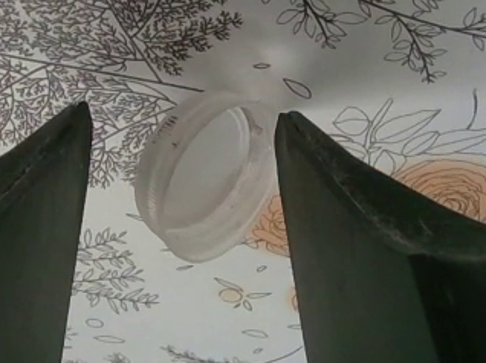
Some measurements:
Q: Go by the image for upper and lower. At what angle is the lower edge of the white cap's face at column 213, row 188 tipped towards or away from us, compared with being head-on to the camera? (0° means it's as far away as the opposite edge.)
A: Away by 36 degrees
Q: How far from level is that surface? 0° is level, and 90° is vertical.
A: 25 degrees
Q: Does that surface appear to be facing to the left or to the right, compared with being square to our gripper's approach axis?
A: Right
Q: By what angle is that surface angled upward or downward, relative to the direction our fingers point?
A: Up by 28 degrees
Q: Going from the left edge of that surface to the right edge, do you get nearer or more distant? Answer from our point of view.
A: More distant
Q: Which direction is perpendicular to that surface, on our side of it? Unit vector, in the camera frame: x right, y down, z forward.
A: [0.35, 0.55, -0.76]
